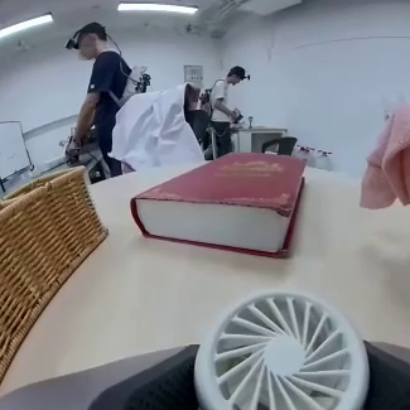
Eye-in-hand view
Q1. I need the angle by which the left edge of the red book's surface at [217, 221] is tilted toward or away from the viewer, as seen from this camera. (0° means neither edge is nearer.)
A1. Away by 28°.

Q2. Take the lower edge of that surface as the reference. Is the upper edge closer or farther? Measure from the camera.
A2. Closer.

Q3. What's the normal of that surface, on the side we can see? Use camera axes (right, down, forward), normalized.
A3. x=-0.48, y=0.37, z=-0.80

